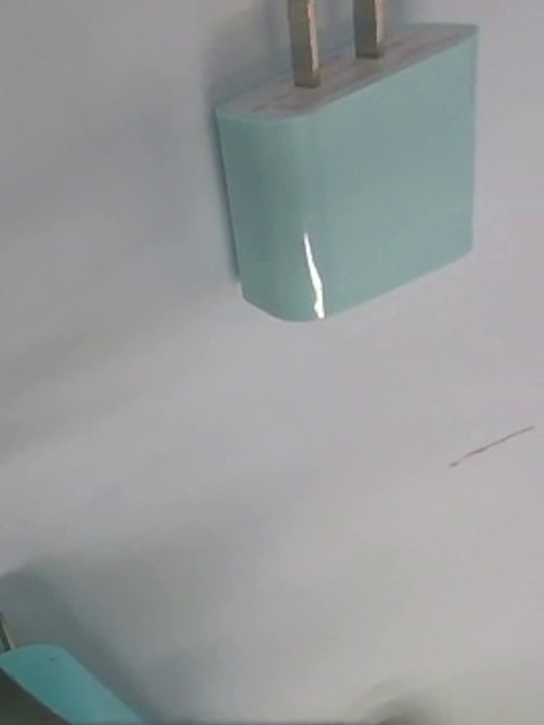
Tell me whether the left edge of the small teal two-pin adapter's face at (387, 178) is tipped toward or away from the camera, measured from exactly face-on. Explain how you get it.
Normal (right, down, forward): (0.55, 0.32, -0.77)
Result: toward
